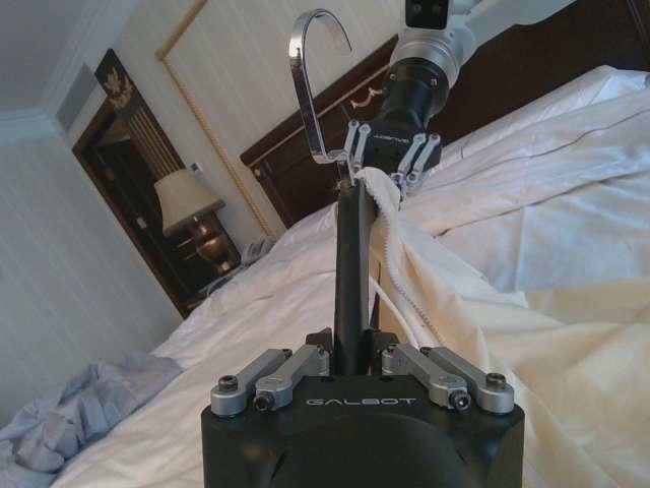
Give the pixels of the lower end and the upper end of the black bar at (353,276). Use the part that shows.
(348,375) and (358,180)
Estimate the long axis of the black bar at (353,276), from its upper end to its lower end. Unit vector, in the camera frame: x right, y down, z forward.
[-0.09, 0.74, -0.66]
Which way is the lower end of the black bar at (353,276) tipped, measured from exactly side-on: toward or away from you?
Toward
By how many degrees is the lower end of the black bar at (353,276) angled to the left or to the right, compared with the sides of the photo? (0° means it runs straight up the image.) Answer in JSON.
{"direction": "left", "degrees": 3}
